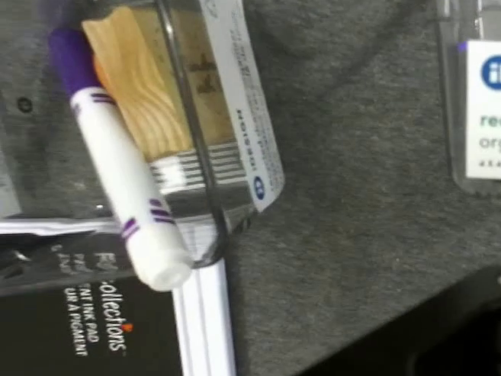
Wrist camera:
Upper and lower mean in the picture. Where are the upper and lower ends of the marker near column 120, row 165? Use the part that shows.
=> column 60, row 28 and column 174, row 288
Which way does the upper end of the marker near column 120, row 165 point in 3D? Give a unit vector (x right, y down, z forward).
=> x=-0.37, y=-0.70, z=0.62
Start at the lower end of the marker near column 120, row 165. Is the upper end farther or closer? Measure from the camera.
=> Farther.
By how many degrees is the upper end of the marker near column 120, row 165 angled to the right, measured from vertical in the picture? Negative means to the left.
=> -24
